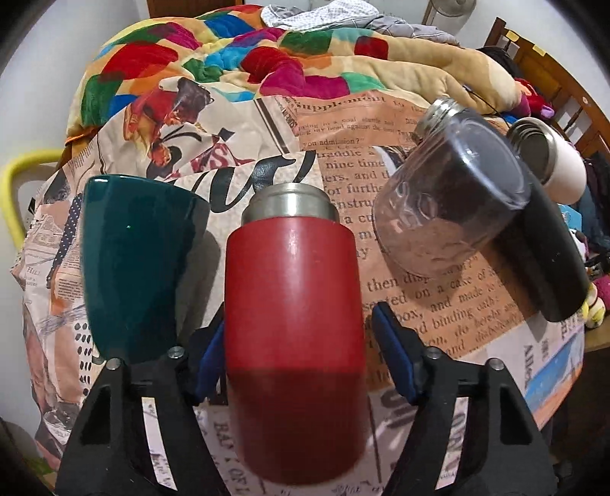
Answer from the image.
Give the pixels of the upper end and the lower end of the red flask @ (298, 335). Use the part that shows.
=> (288, 181) and (311, 485)
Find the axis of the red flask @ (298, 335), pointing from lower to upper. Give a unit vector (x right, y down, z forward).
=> x=-0.08, y=-0.93, z=0.35
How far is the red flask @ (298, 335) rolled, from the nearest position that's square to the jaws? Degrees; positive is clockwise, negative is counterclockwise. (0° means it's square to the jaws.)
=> -5
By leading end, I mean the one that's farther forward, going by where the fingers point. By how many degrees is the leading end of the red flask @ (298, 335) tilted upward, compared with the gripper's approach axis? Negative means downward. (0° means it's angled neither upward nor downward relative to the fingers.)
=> 54
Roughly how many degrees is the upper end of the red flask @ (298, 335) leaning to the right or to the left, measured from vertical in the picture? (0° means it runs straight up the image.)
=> 4 degrees to the left
